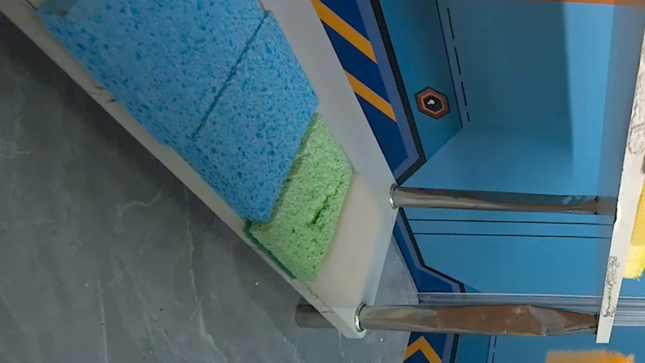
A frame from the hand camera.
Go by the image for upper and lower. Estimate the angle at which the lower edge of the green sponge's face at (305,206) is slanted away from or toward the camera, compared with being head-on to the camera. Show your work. Normal (right, down, forward): x=0.87, y=-0.01, z=-0.49
Result: 0 degrees
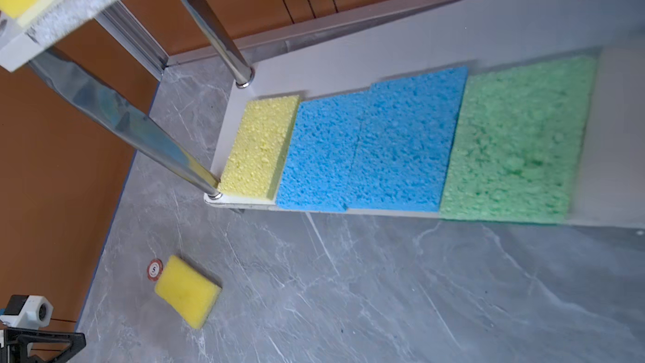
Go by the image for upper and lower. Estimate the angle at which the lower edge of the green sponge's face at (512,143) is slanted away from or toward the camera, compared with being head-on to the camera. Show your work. Normal (right, down, forward): x=-0.34, y=-0.41, z=-0.85
Result: toward by 28 degrees
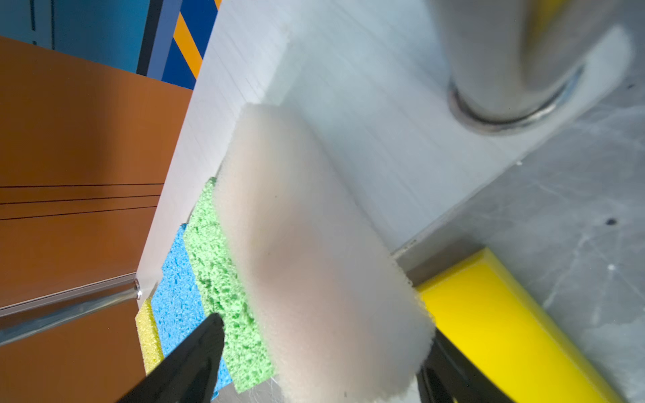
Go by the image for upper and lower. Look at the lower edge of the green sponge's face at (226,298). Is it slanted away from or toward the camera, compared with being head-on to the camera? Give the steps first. Normal (right, down, forward): x=-0.60, y=0.11, z=-0.80
Result: away
